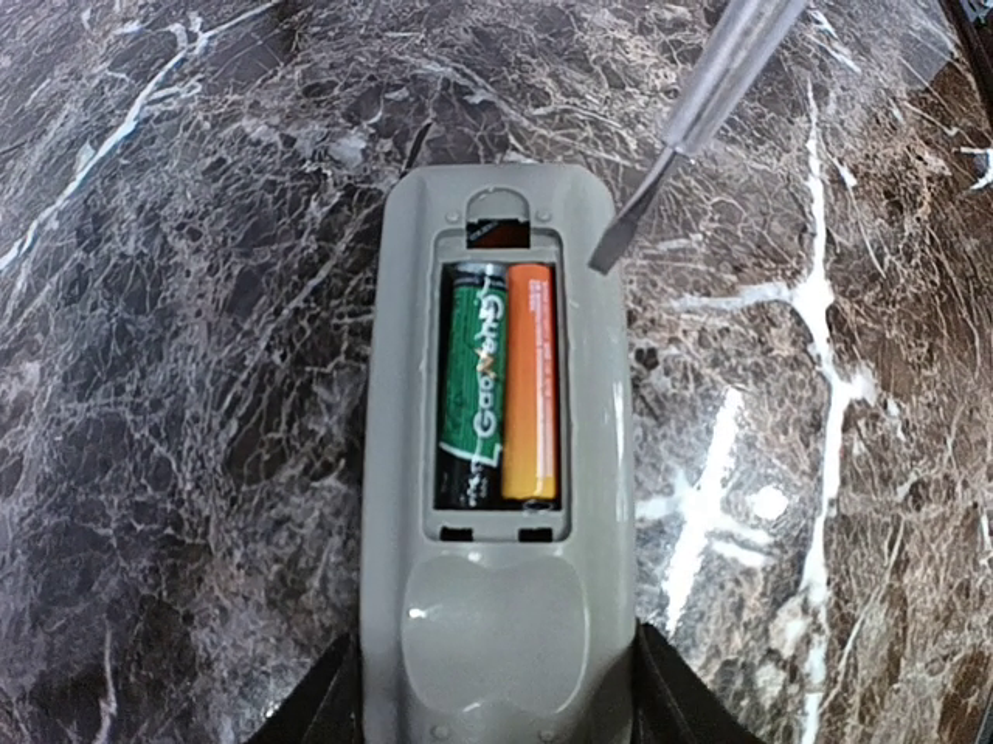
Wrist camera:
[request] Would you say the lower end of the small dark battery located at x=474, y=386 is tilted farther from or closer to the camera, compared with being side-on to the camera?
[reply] Closer.
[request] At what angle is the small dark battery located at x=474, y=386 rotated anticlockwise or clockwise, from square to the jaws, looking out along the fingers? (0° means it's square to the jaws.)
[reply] 6 degrees clockwise.
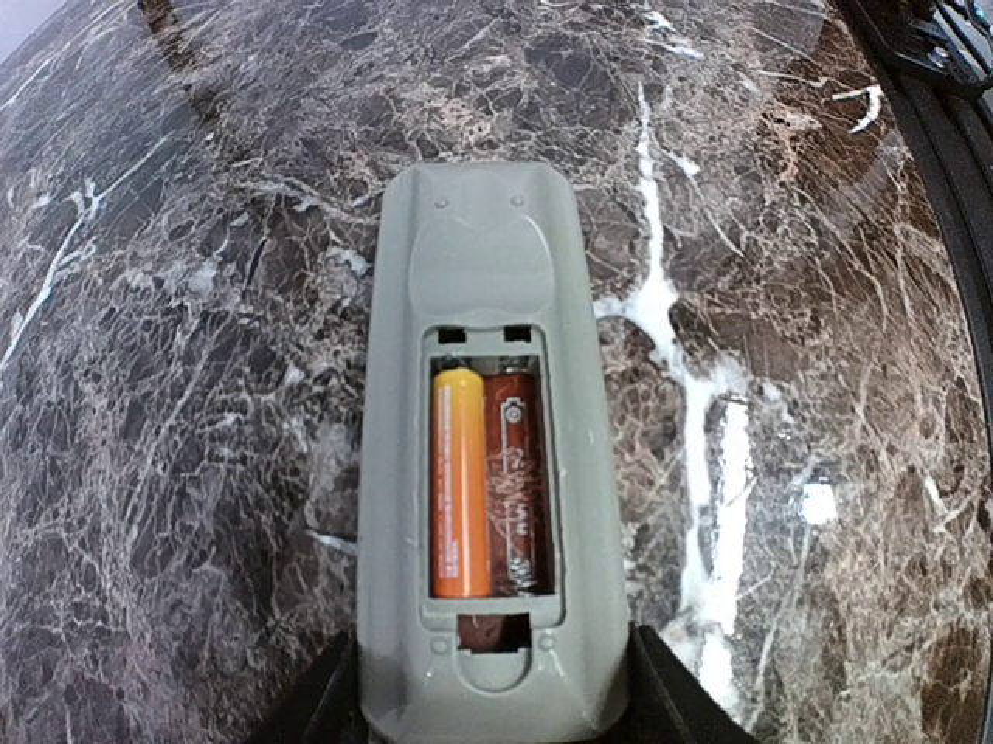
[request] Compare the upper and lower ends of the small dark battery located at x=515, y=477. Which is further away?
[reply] Upper.
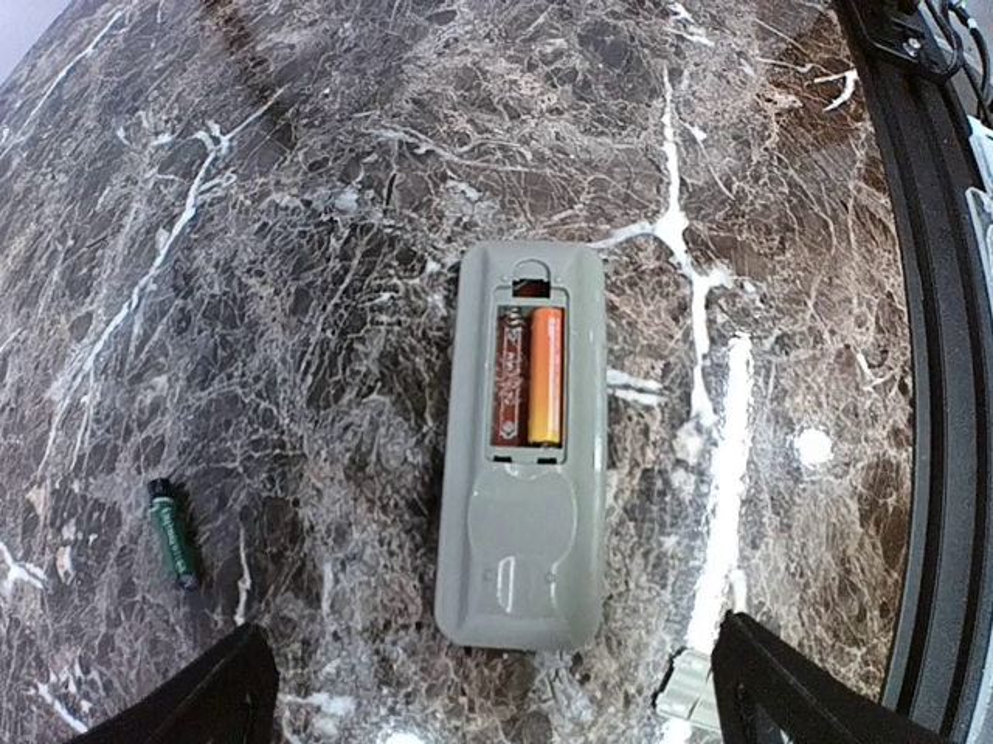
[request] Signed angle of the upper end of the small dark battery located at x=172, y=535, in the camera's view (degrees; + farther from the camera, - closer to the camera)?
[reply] 15
